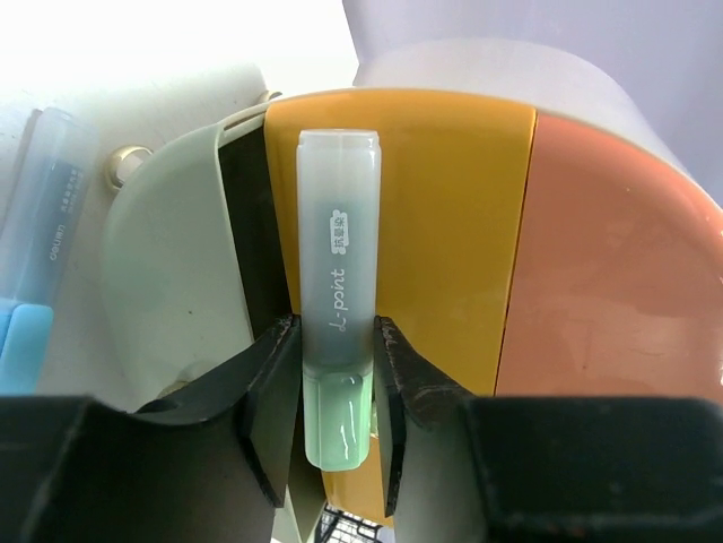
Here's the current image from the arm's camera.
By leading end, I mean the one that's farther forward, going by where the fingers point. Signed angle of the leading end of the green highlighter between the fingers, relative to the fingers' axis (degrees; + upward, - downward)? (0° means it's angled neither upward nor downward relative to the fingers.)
64
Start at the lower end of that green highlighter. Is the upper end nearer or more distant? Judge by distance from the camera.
Nearer
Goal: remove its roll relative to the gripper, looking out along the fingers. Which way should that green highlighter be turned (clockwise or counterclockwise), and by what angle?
Turn it counterclockwise by 2 deg
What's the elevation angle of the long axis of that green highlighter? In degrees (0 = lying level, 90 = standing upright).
2 deg
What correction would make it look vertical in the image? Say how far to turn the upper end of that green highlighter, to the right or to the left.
Turn it to the left by 1 deg
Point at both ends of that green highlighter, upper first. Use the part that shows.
(339, 129) and (336, 471)
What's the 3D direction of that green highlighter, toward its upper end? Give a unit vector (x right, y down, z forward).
(0.03, -0.92, -0.40)
